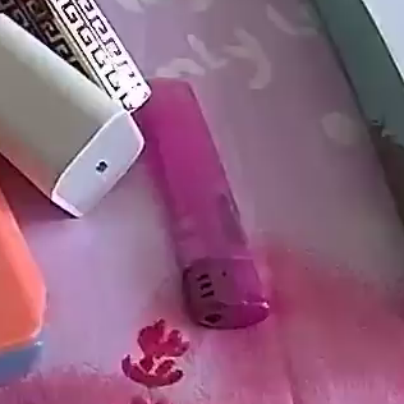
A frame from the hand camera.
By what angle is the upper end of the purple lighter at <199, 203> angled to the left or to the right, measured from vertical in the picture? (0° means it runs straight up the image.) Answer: 17 deg left
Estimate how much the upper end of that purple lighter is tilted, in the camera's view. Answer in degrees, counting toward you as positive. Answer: -38
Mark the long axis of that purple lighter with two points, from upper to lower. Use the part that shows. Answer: <158, 77> and <234, 331>
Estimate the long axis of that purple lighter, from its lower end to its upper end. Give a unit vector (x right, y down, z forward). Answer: (-0.24, -0.77, 0.60)
